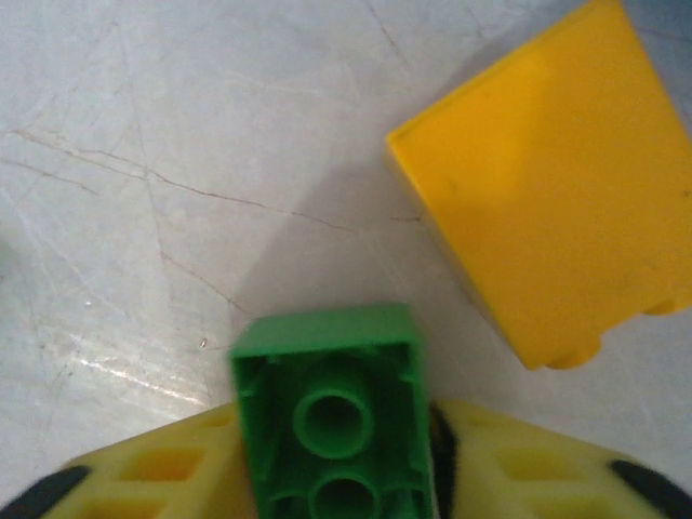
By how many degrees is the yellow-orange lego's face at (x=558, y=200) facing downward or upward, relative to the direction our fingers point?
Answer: 17° up
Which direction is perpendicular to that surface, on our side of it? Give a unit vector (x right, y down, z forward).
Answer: [-0.08, 0.16, -0.98]
